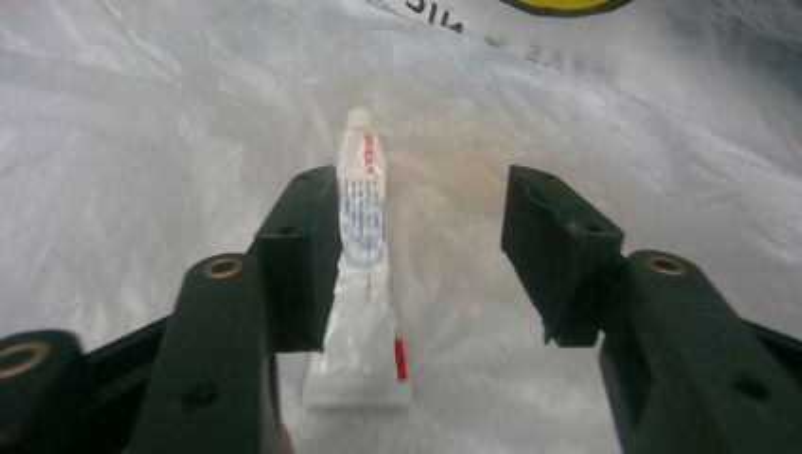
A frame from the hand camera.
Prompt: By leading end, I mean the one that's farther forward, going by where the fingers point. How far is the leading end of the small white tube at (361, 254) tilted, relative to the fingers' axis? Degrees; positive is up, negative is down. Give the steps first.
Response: Ends: upper (359, 108); lower (364, 407)
Axis, lower to upper (right, down, forward): x=-0.06, y=-0.86, z=0.50
Fingers: x=0.00, y=-0.30, z=0.95
Result: 42

